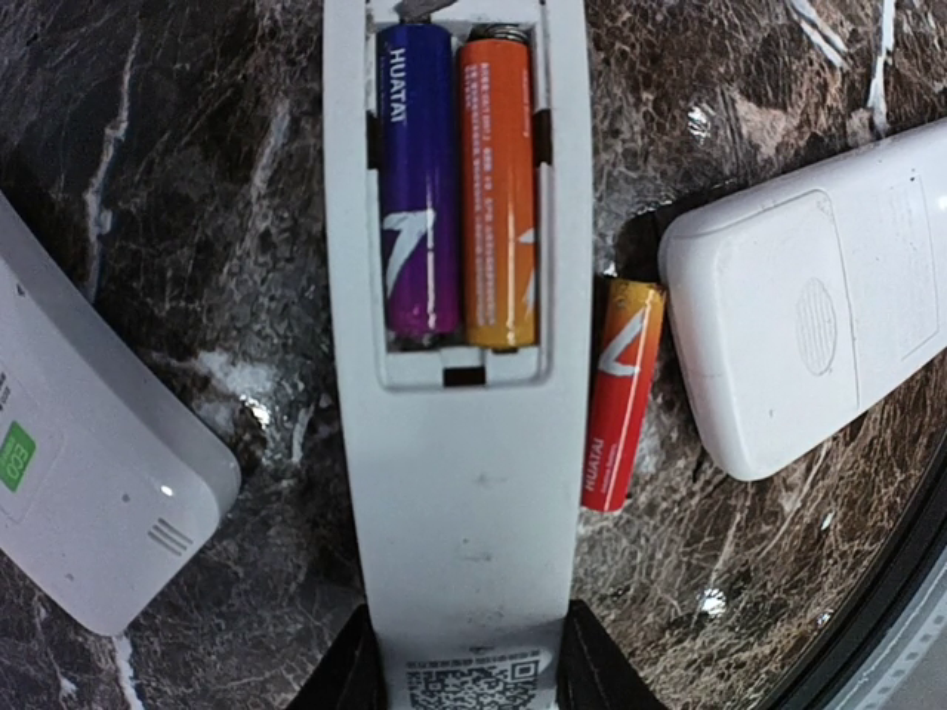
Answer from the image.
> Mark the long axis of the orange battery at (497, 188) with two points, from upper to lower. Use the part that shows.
(492, 27) and (500, 349)
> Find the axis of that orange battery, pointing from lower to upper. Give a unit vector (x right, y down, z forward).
[-0.02, -0.97, -0.24]
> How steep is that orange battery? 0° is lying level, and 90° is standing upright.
0°
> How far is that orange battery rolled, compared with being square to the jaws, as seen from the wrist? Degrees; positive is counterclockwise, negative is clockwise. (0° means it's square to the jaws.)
0
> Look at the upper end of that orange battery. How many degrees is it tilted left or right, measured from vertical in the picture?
1° left
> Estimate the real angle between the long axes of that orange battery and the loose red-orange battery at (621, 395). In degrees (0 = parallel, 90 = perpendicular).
5°
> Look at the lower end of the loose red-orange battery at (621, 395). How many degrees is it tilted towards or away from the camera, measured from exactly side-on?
17° away from the camera
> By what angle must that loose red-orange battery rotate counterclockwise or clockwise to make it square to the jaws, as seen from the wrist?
Turn it 5° counterclockwise
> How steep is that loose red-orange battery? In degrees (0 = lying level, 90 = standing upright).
1°
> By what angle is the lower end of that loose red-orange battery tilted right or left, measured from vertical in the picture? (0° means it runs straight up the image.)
8° left
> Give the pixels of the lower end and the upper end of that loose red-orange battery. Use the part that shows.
(601, 512) and (635, 277)
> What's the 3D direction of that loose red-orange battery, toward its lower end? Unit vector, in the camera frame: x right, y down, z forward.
[-0.06, 0.97, 0.23]
